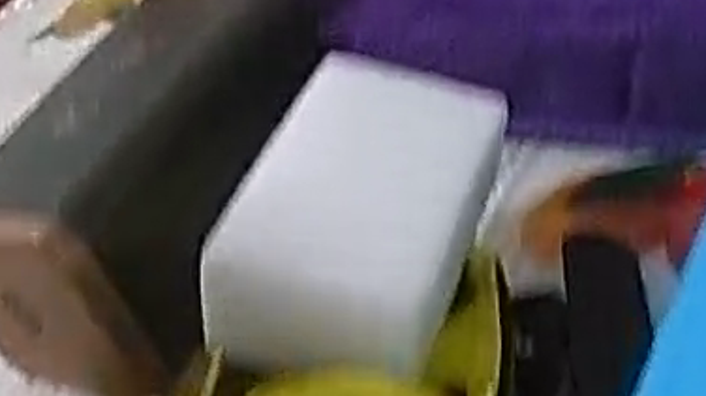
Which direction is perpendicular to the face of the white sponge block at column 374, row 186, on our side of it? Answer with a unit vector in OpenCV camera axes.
(0.04, -0.77, -0.64)

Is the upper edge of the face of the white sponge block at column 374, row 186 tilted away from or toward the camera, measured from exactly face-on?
away from the camera

